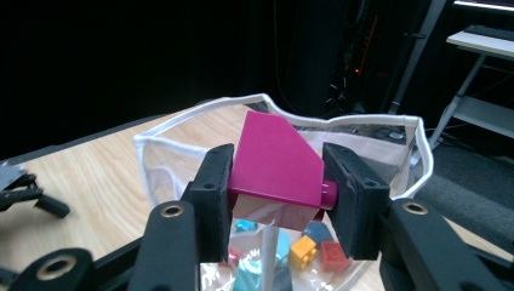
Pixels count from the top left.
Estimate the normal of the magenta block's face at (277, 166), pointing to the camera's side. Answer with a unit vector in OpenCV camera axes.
[0.11, -0.61, -0.79]
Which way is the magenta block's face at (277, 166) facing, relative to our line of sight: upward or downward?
up
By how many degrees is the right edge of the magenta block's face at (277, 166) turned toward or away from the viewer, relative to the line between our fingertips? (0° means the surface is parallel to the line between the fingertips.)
6° away
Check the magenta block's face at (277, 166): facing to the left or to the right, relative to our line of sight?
right
